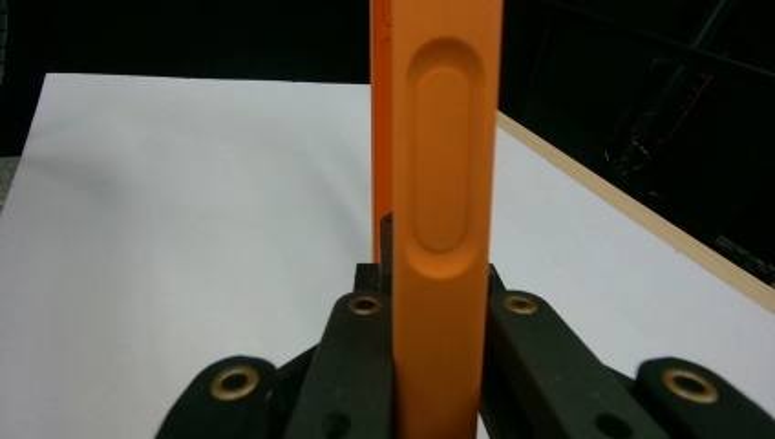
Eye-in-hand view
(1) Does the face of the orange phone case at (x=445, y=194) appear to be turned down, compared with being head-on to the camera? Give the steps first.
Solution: Normal (right, down, forward): [-0.03, 0.28, -0.96]
Result: yes
